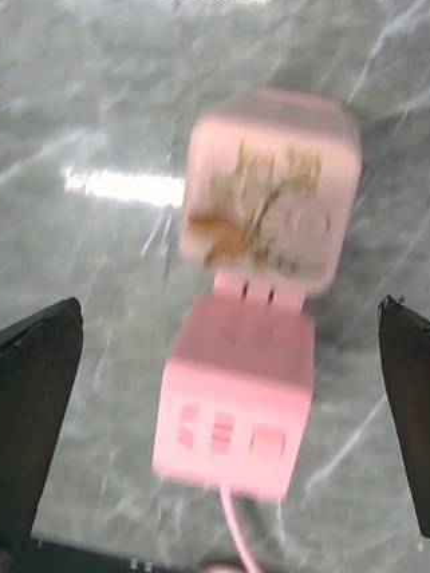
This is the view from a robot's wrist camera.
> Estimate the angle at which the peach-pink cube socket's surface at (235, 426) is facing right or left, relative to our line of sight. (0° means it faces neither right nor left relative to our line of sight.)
16 deg left
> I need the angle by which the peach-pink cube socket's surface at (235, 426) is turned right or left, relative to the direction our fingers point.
13 deg left
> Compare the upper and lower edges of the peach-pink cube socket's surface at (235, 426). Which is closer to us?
upper
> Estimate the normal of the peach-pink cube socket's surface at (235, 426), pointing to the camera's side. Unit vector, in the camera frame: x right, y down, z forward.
x=-0.26, y=0.39, z=-0.88
